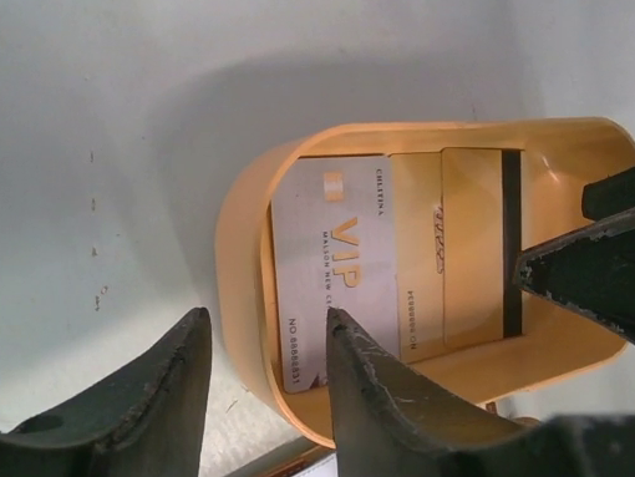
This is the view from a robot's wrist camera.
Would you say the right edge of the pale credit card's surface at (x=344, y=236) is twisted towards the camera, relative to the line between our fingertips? No
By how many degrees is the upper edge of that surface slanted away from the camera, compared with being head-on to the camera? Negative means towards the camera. 1
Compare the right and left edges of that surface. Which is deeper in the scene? Right
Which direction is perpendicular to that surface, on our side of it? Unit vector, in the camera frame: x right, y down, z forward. x=0.52, y=-0.01, z=-0.86
